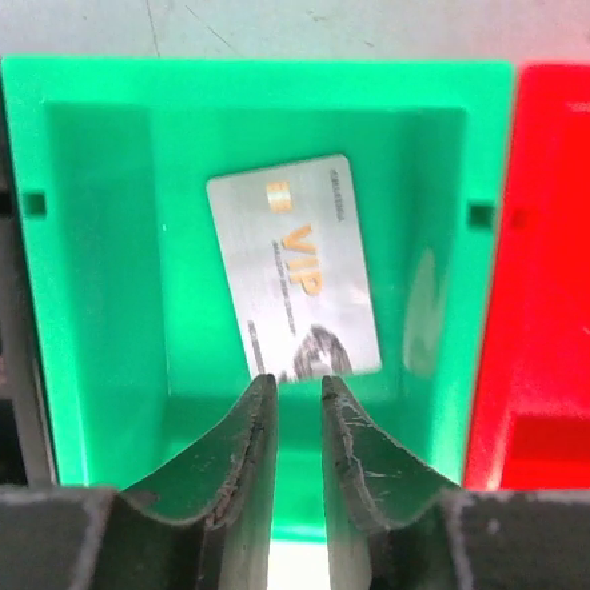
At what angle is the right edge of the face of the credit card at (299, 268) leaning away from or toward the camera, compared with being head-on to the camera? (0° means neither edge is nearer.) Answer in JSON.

{"direction": "toward", "degrees": 5}

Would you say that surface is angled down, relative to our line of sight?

yes

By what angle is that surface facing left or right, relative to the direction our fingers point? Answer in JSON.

{"direction": "left", "degrees": 5}

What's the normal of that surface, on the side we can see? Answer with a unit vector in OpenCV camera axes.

x=-0.09, y=0.29, z=-0.95

